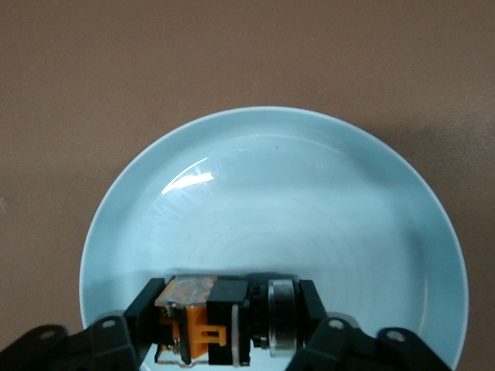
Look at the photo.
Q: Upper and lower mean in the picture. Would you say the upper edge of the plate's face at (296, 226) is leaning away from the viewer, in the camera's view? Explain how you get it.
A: Normal (right, down, forward): [-0.11, 0.11, -0.99]
Result: Nope.
